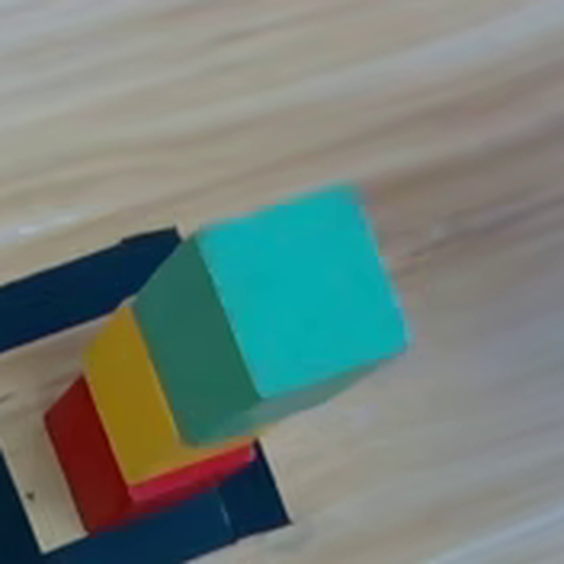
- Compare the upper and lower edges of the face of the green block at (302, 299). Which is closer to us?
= Lower.
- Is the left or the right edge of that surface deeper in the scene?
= Right.
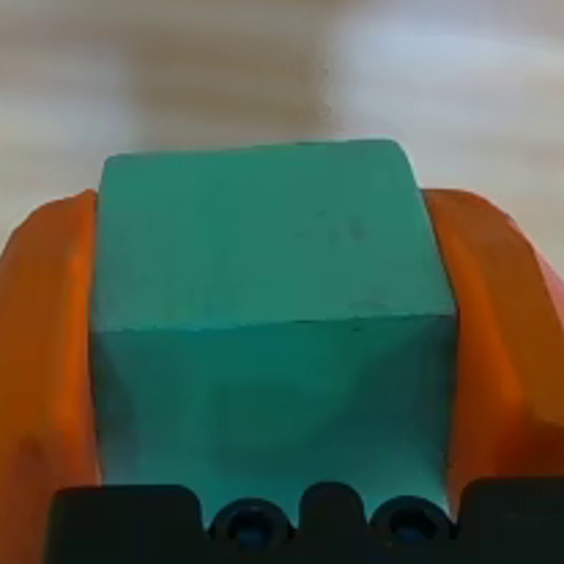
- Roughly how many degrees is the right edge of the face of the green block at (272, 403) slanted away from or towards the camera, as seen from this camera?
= 4° away.
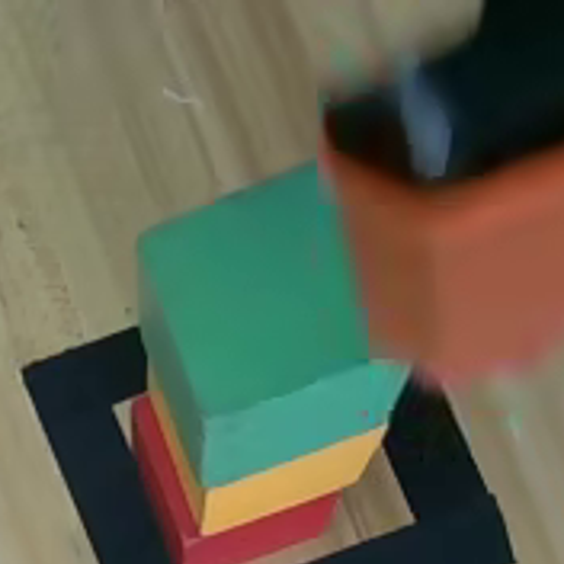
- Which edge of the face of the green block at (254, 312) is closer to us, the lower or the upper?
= Lower.
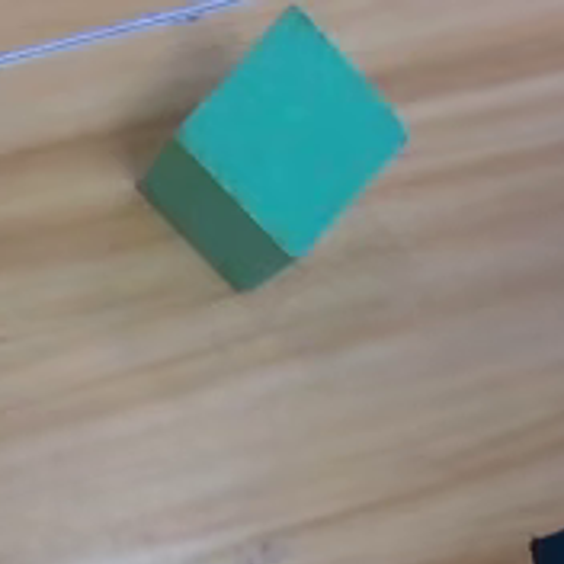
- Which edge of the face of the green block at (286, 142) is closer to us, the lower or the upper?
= Lower.
